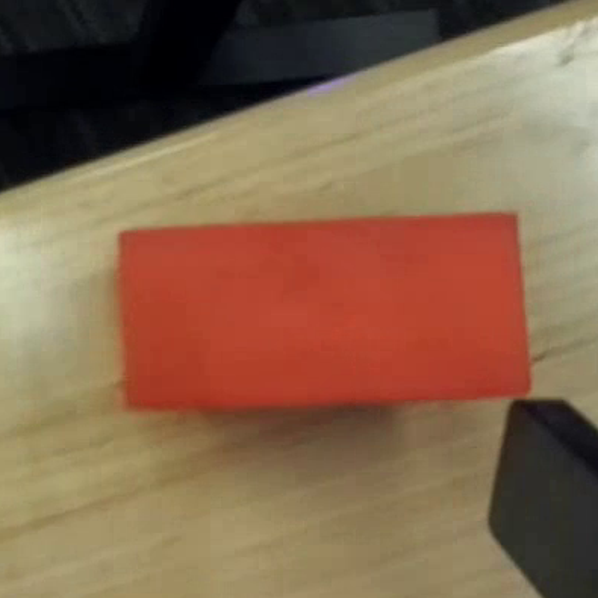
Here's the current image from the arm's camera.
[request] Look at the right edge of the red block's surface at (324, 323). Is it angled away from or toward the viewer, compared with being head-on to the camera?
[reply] away
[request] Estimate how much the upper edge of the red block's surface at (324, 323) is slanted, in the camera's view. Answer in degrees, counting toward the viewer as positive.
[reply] -6
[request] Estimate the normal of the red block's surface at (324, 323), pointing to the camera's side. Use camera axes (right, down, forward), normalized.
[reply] (0.21, -0.12, -0.97)
